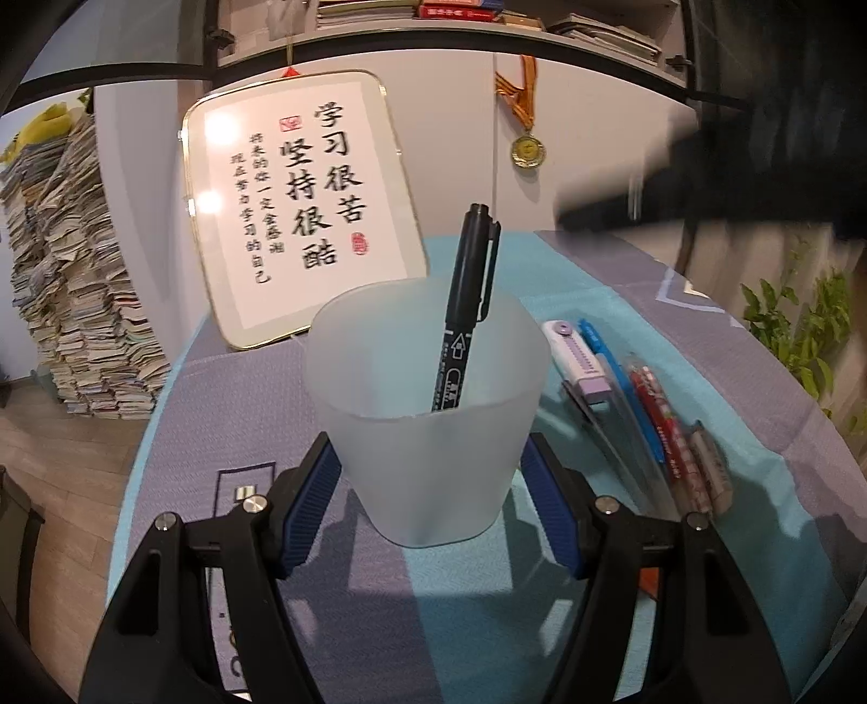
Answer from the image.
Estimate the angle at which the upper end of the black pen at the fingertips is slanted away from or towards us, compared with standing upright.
Away from us by 21°
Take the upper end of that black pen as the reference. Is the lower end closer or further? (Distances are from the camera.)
Further
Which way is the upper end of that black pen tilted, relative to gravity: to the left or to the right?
To the right
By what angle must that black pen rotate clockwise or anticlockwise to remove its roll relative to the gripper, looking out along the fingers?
Turn it anticlockwise by 8°
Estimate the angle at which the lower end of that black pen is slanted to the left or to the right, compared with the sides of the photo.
To the left by 10°
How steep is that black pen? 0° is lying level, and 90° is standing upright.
68°
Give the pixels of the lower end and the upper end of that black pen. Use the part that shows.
(444, 413) and (482, 204)
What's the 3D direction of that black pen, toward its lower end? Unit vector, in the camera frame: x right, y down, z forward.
(-0.15, 0.93, 0.32)
